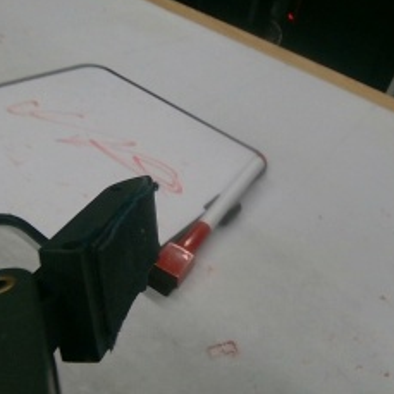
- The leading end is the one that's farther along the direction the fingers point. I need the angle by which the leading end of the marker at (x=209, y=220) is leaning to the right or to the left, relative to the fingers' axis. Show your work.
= Ends: upper (x=263, y=157); lower (x=152, y=287)
Axis, lower to upper (right, down, forward): x=0.48, y=-0.49, z=0.72
Fingers: x=0.15, y=-0.33, z=0.93
Result: to the right by 21°
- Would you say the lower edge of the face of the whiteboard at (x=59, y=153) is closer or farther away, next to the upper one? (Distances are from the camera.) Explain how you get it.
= Normal (right, down, forward): x=0.11, y=-0.74, z=-0.67
Result: closer
